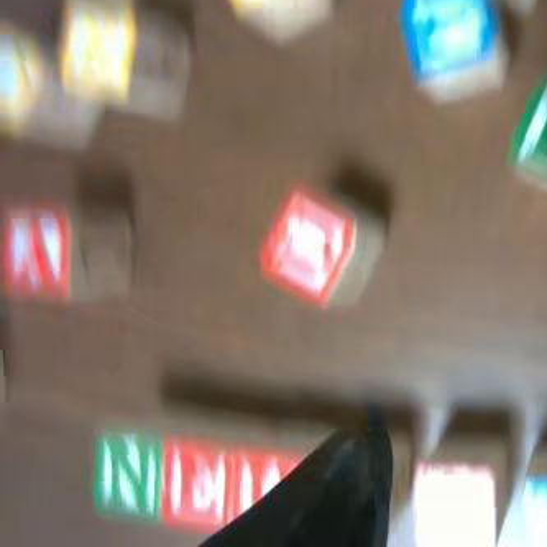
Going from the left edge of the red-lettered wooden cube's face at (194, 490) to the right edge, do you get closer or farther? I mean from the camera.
Closer.
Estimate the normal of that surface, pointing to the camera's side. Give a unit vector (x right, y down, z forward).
[-0.55, 0.05, -0.83]
